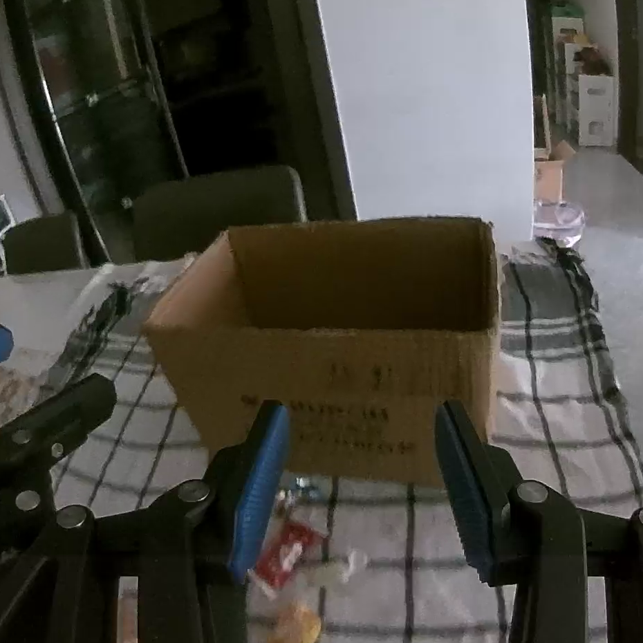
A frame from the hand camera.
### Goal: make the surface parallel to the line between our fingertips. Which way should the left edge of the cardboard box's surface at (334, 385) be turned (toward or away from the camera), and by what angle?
Turn it 13° toward the camera

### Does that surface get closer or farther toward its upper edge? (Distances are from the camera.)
Closer

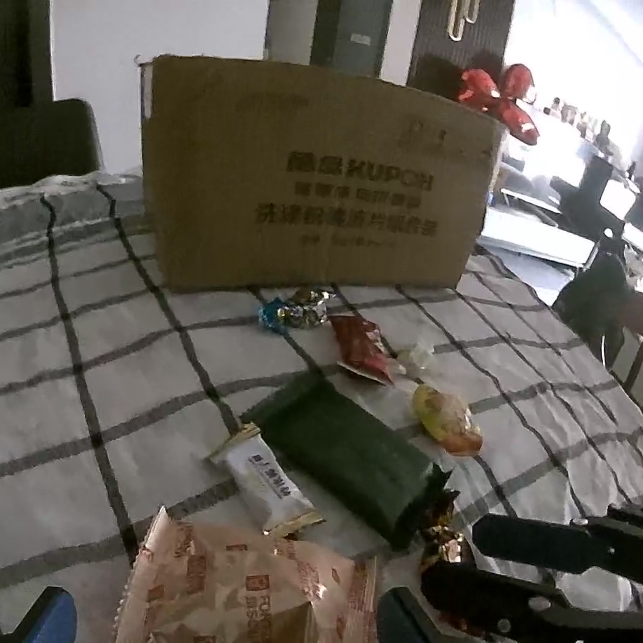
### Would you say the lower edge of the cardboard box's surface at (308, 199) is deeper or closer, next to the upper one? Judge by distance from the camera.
Deeper

